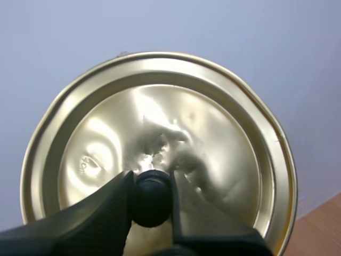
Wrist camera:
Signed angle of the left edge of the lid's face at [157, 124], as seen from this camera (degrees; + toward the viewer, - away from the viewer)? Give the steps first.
Normal (right, down, forward): [-0.07, -0.01, -1.00]
Result: -7

